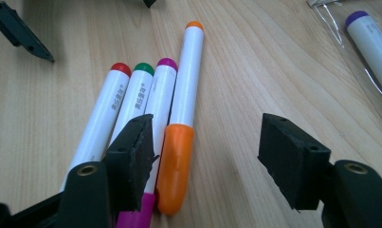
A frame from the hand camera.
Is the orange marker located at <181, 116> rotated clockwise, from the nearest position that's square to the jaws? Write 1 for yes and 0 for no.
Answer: 1
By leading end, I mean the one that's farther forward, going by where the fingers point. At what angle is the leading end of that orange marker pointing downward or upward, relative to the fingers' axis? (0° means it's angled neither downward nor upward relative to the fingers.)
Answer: 46 degrees up
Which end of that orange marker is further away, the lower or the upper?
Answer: Upper
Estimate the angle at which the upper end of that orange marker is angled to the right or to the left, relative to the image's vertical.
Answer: 9 degrees right
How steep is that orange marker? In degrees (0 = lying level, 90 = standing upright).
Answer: 1 degree
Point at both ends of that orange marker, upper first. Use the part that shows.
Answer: <197, 21> and <165, 214>
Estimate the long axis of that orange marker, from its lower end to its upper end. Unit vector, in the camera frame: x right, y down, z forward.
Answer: x=0.12, y=-0.89, z=0.44
